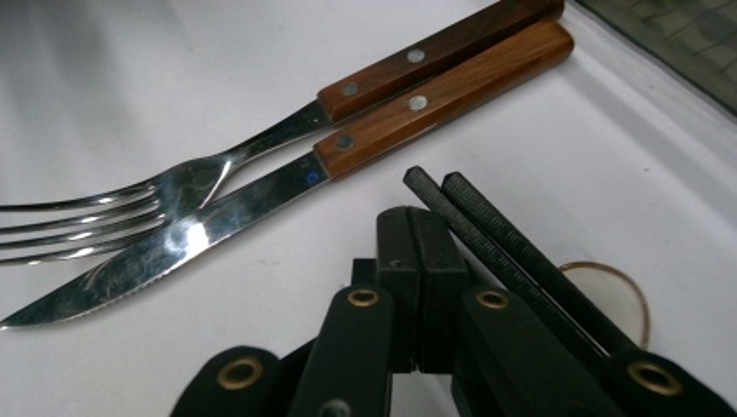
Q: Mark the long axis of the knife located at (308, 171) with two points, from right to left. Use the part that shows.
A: (568, 31) and (6, 335)
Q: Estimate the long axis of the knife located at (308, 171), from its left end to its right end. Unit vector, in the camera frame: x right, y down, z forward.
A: (0.87, -0.49, 0.09)
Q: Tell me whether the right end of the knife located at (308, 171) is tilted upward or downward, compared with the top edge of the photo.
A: Upward
